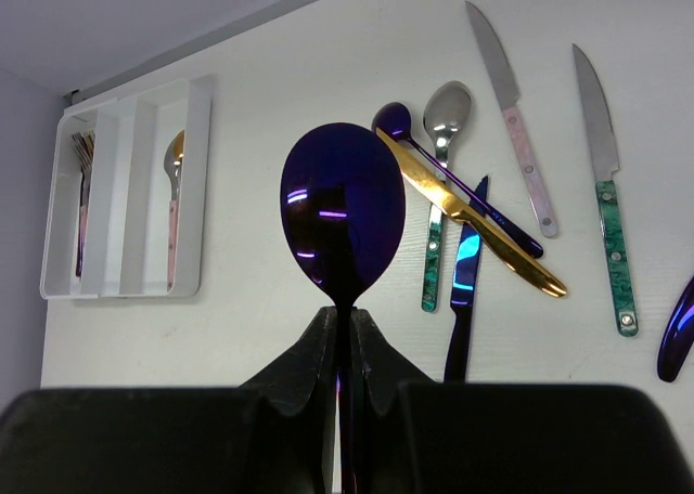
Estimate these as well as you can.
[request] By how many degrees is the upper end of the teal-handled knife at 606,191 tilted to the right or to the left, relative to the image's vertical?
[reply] 9 deg to the left.
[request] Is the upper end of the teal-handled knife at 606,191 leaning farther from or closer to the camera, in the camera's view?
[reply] Farther from the camera.
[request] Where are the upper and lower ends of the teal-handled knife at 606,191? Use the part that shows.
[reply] 583,41 and 628,336
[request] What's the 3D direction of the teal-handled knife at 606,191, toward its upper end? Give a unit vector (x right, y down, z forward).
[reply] [-0.02, -0.97, 0.22]
